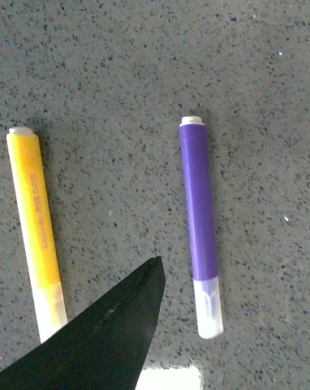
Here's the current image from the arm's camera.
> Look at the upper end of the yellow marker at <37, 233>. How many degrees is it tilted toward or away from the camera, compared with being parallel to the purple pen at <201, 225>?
0°
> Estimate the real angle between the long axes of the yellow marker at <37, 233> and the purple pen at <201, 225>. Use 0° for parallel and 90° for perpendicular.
1°
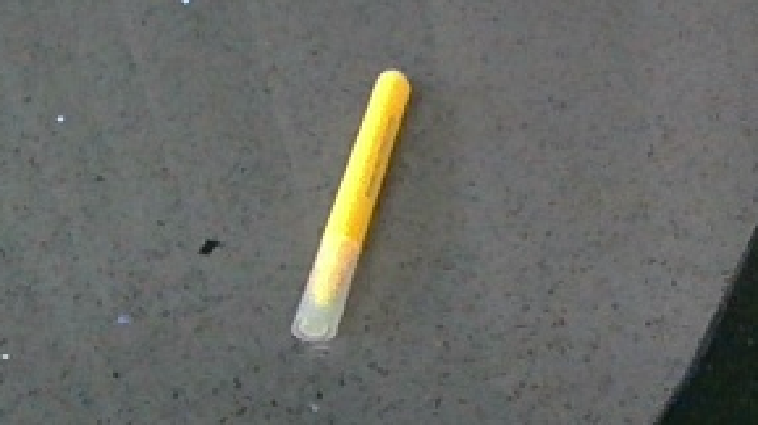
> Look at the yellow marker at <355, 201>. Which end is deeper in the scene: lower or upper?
the upper end
